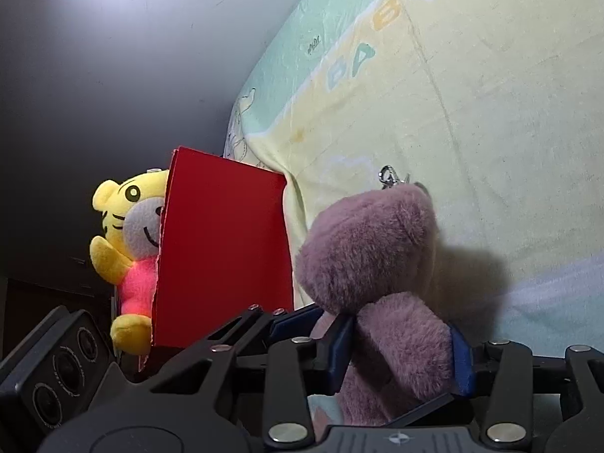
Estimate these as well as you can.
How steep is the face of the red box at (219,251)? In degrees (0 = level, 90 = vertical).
90 degrees
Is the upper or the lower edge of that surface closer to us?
lower
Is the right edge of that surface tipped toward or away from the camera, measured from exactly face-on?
away
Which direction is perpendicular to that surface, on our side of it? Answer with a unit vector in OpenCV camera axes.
x=0.46, y=-0.41, z=-0.79
